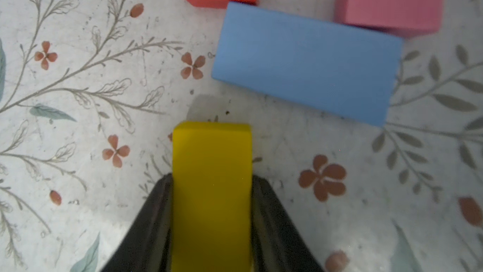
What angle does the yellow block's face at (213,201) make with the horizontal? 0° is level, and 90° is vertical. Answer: 7°
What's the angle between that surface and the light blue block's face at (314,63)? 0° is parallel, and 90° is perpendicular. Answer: 7°
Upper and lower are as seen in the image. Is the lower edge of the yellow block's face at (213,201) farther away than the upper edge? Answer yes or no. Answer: Yes
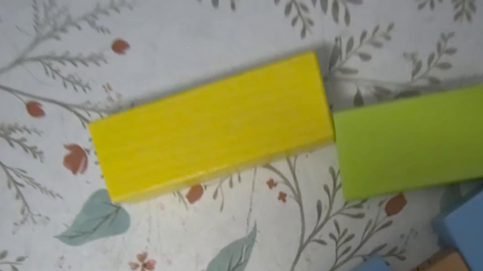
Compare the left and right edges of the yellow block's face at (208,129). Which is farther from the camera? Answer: Left
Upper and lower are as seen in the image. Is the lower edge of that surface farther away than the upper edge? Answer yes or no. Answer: No
